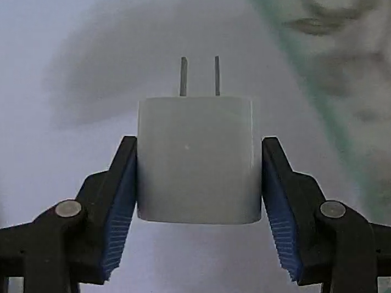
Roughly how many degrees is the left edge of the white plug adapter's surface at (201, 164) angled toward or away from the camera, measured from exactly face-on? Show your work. Normal (right, down, forward): (-0.11, 0.02, -0.99)
Result: away by 5 degrees
